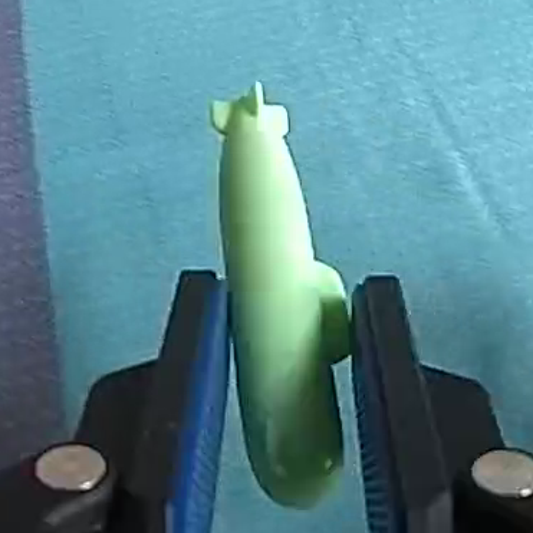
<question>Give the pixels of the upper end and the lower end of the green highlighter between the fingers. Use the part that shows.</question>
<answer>(249, 85) and (307, 506)</answer>
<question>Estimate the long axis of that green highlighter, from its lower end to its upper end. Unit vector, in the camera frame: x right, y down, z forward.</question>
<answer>[-0.11, -0.89, 0.44]</answer>
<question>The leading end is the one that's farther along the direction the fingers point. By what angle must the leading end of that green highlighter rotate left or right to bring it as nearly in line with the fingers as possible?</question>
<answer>Turn it right by 9°</answer>
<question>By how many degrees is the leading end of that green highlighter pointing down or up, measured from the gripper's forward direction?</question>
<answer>Up by 36°</answer>
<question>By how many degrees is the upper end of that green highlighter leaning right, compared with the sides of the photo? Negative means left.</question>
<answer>-8</answer>
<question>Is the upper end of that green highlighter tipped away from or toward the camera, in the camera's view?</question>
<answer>Away from the camera</answer>
